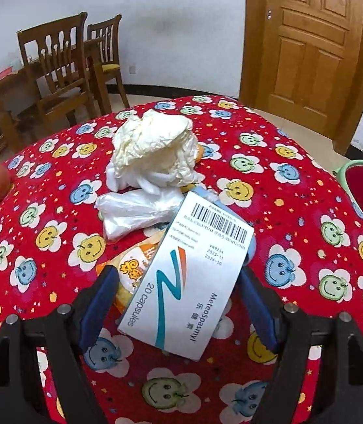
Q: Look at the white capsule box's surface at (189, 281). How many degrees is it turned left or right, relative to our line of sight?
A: 15 deg right
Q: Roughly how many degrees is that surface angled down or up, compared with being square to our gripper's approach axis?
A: 34 deg up
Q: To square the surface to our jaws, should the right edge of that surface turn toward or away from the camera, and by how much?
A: Turn it 12 deg toward the camera
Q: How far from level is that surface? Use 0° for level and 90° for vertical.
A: 24 deg
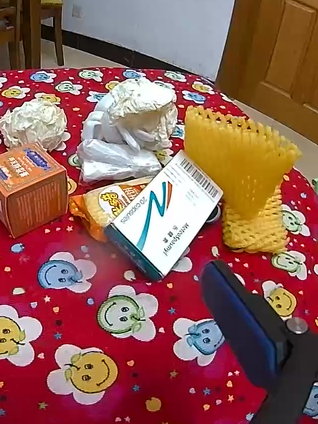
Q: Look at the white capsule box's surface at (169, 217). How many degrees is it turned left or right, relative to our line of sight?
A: 31 deg right
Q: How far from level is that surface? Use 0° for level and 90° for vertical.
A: 25 deg
